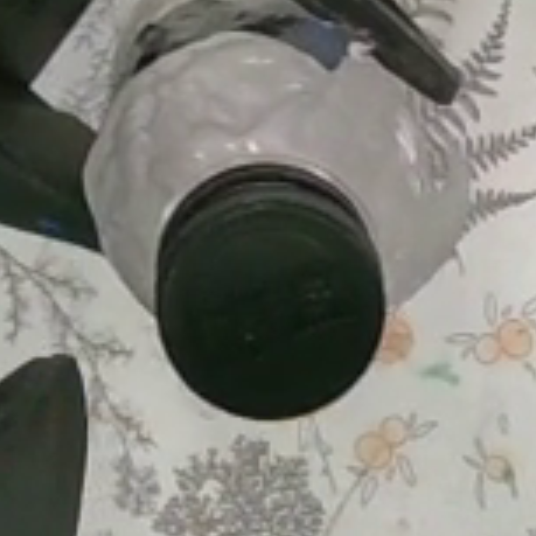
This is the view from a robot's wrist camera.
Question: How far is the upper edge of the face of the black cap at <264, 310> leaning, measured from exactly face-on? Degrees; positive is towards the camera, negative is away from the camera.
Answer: 10

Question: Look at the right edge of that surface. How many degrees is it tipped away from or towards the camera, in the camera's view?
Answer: 4 degrees away from the camera

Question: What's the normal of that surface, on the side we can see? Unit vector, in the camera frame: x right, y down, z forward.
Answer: [0.07, 0.14, -0.99]

